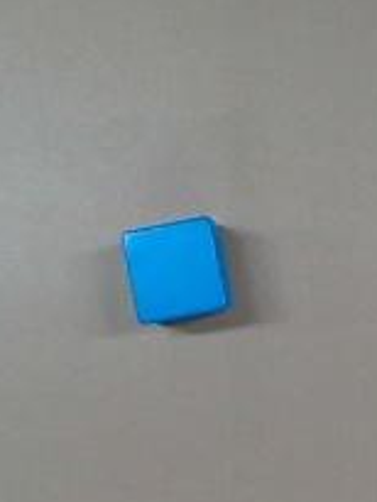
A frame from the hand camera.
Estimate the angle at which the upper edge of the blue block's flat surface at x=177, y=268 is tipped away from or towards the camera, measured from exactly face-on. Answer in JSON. {"direction": "away", "degrees": 3}
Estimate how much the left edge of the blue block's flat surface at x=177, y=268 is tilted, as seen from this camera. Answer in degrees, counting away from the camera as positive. 7
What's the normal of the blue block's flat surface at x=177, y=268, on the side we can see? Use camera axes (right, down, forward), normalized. [-0.10, -0.07, -0.99]
